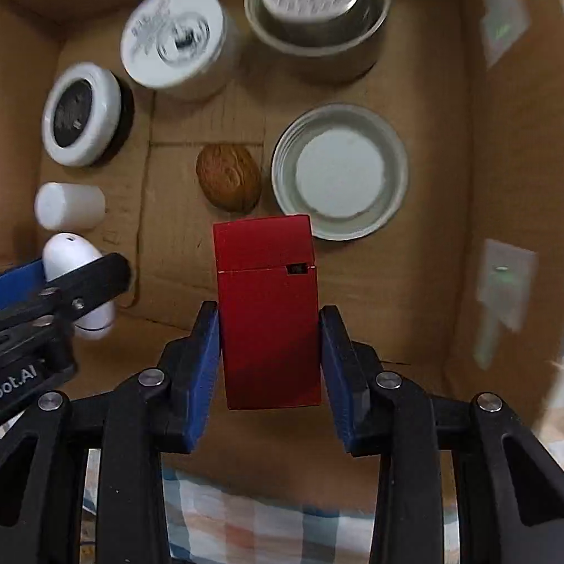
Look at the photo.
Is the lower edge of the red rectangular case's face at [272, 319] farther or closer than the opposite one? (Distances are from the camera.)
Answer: Farther
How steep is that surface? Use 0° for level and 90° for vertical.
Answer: 15°
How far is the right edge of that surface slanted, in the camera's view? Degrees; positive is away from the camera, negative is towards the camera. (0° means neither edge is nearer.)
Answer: -2
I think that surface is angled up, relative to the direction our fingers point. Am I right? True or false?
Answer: True
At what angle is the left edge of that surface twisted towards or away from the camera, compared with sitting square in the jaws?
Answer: Away from the camera by 3°
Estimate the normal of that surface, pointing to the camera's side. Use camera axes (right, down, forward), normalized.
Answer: (-0.01, 0.10, -0.99)
